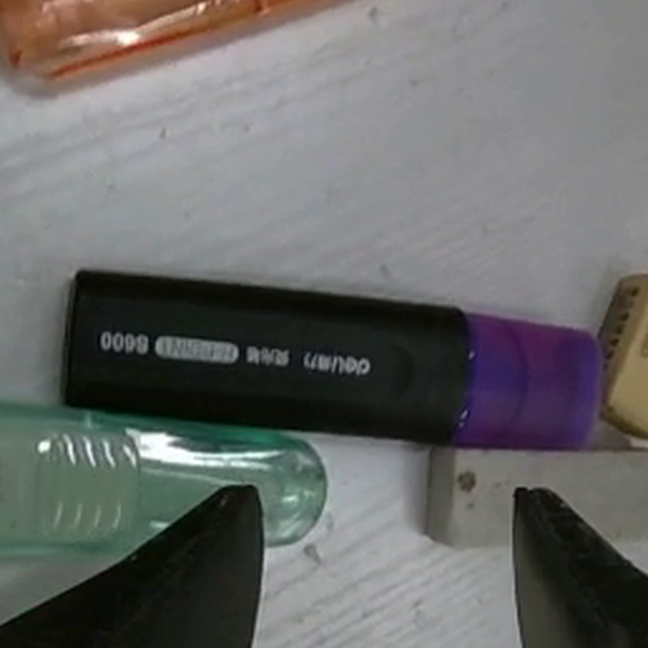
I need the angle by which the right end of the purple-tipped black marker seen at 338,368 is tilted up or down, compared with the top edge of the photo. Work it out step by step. Ends: right 600,398; left 66,336
Result: 7° down
